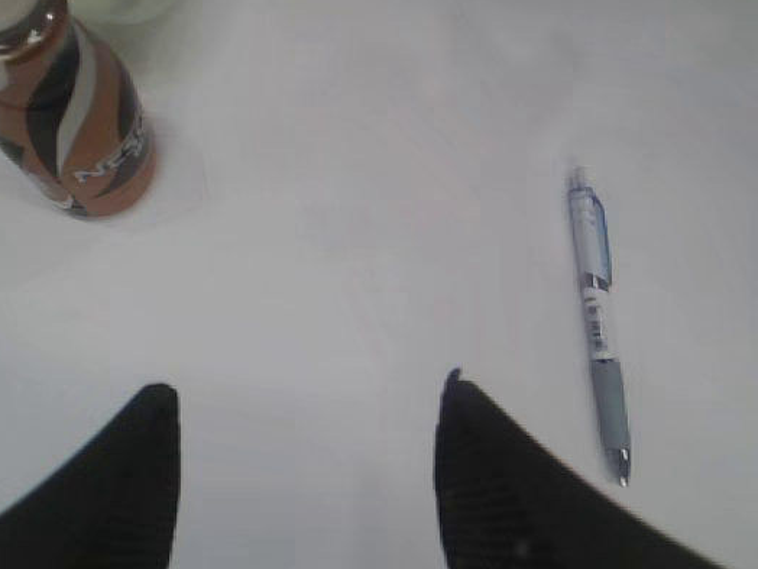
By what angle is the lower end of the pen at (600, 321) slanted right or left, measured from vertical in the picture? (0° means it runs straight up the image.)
7 deg right

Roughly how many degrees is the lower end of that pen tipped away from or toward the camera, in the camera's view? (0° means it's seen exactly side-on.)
7 deg toward

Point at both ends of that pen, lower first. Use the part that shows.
(620, 485) and (581, 168)

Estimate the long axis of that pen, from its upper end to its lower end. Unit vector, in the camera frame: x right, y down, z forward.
(0.04, 0.98, -0.18)

